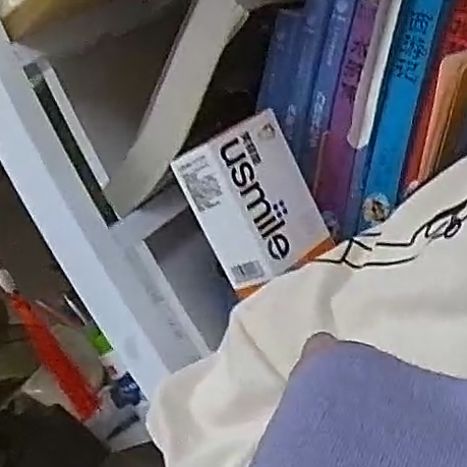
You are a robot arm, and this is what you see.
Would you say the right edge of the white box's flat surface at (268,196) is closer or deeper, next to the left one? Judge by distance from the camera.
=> Deeper.
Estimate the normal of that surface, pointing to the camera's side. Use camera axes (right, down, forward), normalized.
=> [0.54, -0.19, -0.82]
